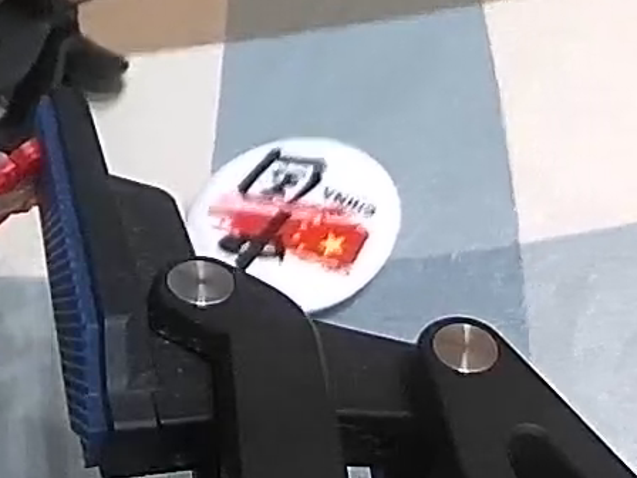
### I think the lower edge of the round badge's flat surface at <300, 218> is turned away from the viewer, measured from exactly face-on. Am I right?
Nope

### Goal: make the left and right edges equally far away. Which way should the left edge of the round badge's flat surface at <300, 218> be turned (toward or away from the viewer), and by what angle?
Turn it 5 degrees toward the viewer

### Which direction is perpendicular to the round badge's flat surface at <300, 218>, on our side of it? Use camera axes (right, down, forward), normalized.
x=-0.05, y=-0.58, z=-0.81

